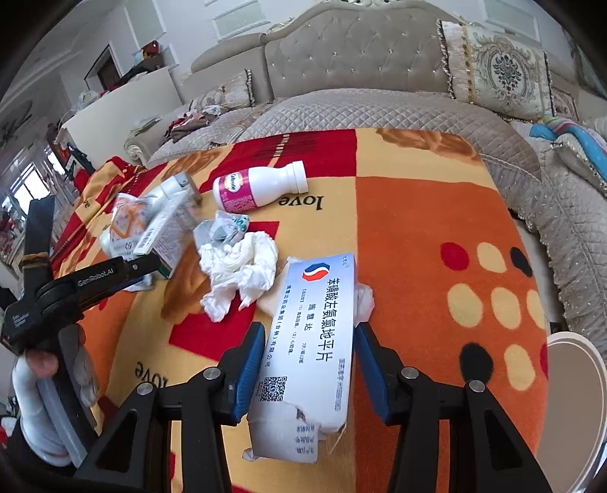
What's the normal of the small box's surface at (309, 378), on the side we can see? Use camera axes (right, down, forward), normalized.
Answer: x=-0.26, y=-0.73, z=-0.63
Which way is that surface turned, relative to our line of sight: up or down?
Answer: Up
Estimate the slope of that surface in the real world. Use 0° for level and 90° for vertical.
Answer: 6 degrees
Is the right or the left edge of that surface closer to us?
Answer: Right
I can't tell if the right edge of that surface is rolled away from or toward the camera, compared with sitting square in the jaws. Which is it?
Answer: Toward
